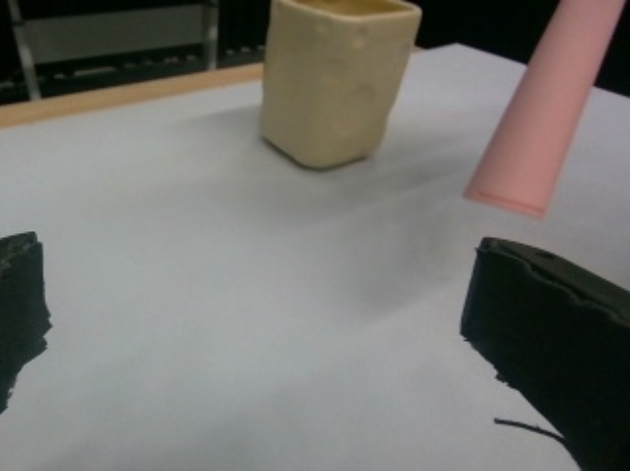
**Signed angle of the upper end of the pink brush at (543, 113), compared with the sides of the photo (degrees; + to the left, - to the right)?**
-25

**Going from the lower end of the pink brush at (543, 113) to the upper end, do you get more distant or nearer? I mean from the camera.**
More distant

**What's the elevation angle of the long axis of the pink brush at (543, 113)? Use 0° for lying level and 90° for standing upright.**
30 degrees

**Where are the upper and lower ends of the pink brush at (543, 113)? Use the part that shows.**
(598, 0) and (501, 206)

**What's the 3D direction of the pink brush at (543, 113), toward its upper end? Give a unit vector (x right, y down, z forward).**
(0.46, -0.82, 0.34)

